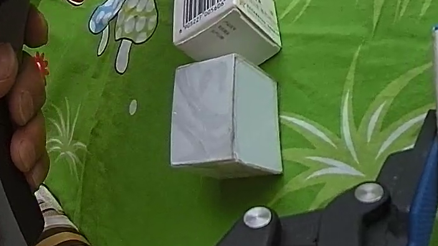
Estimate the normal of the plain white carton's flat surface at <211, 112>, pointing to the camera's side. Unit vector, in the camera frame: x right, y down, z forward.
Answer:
(-0.66, -0.24, -0.71)
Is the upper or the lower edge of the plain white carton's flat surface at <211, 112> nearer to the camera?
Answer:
The lower edge
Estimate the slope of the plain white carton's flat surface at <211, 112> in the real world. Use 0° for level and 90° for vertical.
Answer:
1 deg
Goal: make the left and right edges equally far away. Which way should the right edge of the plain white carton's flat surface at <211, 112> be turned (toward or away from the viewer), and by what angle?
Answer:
Turn it 44 deg away from the viewer
